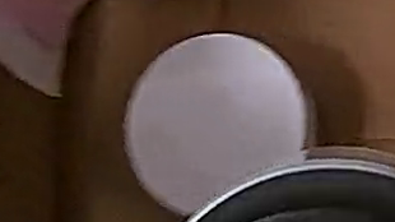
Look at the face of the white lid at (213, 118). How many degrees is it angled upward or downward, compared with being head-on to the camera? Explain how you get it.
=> Normal (right, down, forward): x=-0.33, y=-0.17, z=-0.93
Result: 10 degrees up.
